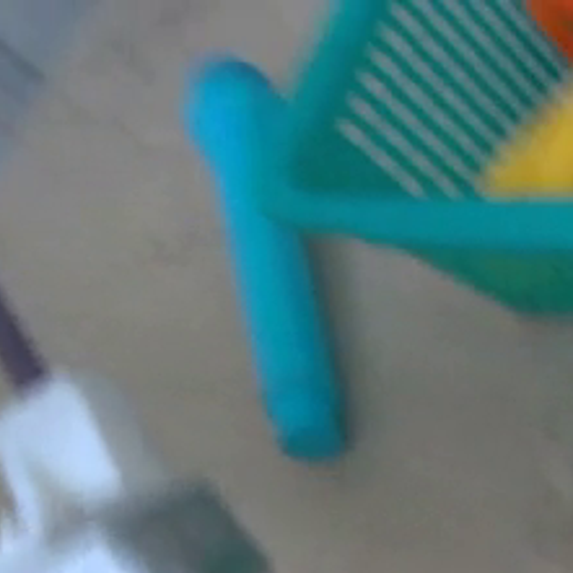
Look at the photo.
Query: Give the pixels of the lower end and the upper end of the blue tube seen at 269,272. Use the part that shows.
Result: 322,458 and 208,58
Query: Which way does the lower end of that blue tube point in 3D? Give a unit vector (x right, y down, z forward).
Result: [0.16, 0.68, -0.71]
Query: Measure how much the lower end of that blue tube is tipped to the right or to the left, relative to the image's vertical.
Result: Right by 16°.
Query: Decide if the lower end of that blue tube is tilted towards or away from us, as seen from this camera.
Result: Towards.
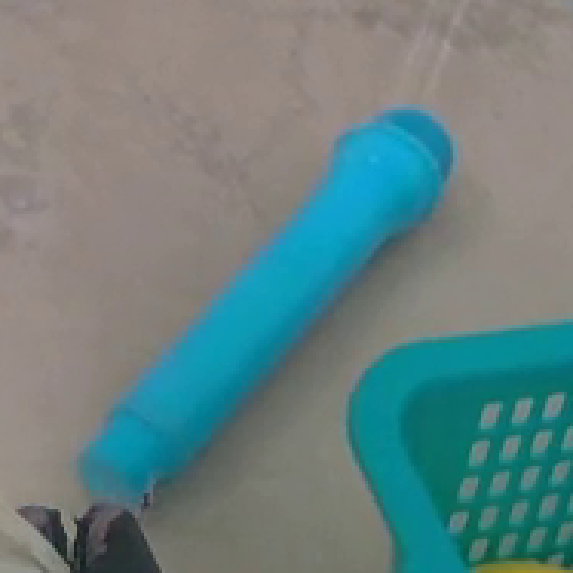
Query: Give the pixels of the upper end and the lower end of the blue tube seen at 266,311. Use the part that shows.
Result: 441,122 and 92,496
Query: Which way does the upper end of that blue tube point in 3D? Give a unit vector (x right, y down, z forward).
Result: [0.51, -0.56, 0.65]
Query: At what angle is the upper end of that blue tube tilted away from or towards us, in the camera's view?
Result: Away by 41°.
